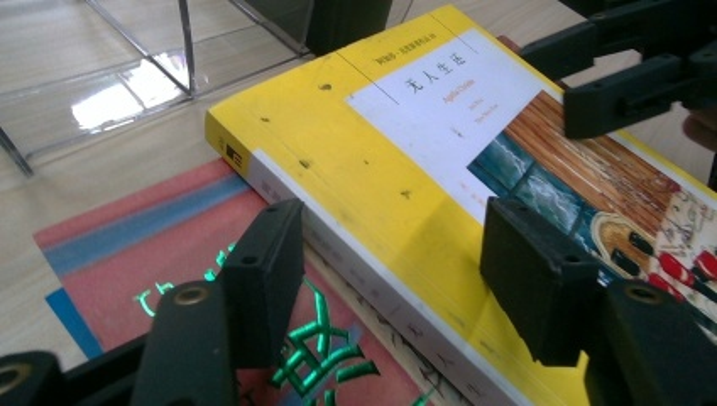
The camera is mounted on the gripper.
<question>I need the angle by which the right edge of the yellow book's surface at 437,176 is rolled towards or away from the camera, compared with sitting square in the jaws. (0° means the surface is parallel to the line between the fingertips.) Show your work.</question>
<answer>Normal (right, down, forward): (0.28, -0.52, -0.81)
Line between the fingertips: (1.00, 0.00, 0.00)
Result: Away by 16°.</answer>
